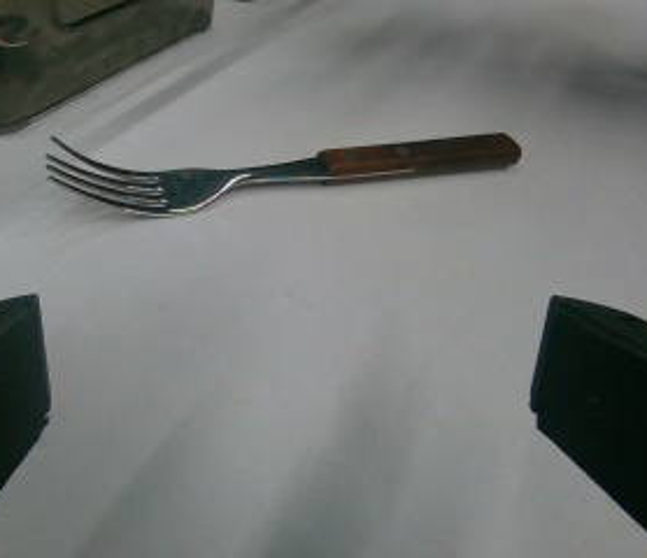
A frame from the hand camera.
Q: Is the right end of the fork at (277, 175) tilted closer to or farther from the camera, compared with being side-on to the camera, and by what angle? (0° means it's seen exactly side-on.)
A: farther by 23 degrees
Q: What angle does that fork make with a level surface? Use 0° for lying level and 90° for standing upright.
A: 3 degrees
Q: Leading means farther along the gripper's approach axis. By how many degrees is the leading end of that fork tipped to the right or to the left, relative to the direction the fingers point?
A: right by 74 degrees
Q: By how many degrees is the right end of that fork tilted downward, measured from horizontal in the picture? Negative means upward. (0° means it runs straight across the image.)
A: -7
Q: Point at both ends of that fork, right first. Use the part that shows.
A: (520, 146) and (53, 203)
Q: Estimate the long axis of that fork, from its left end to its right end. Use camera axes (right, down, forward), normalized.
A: (0.91, -0.16, 0.39)
